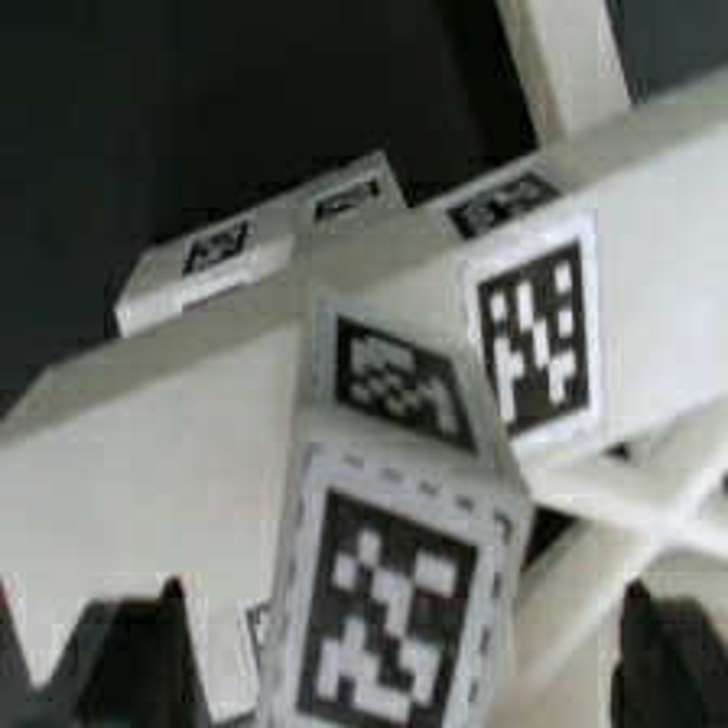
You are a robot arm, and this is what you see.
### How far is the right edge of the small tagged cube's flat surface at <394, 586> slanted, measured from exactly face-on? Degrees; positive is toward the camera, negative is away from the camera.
-5

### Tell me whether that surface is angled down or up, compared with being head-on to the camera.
Down

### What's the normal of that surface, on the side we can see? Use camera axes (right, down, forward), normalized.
(0.02, 0.37, -0.93)

